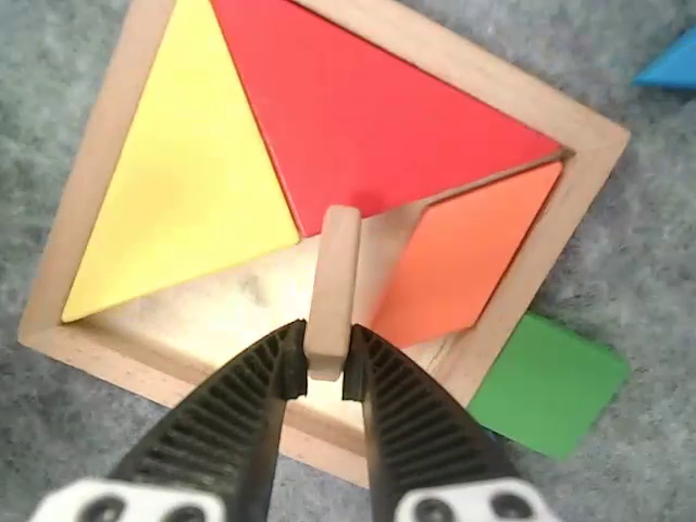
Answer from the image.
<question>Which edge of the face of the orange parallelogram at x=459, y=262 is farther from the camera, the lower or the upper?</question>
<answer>Lower</answer>
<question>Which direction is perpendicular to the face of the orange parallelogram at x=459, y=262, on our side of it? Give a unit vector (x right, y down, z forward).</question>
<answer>[-0.03, 0.26, -0.97]</answer>
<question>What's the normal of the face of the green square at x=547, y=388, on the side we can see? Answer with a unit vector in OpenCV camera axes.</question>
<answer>[-0.04, 0.25, -0.97]</answer>
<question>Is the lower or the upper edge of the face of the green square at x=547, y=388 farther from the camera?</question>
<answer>Lower</answer>
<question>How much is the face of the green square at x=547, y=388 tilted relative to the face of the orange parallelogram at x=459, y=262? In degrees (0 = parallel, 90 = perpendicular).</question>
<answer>0 degrees</answer>
